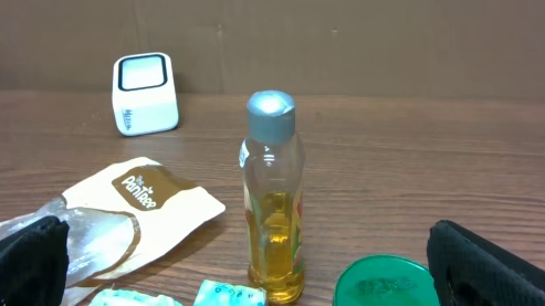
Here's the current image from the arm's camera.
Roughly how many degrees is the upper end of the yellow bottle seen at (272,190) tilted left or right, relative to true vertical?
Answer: right by 1 degree
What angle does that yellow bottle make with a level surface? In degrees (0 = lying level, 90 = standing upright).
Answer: 83 degrees
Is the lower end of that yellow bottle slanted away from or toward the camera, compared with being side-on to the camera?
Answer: away
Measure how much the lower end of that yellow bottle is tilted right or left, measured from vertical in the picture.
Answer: right by 2 degrees
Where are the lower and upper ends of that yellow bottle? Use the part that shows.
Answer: (275,303) and (269,91)
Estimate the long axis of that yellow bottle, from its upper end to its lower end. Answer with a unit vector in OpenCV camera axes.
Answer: x=0.02, y=0.90, z=0.44
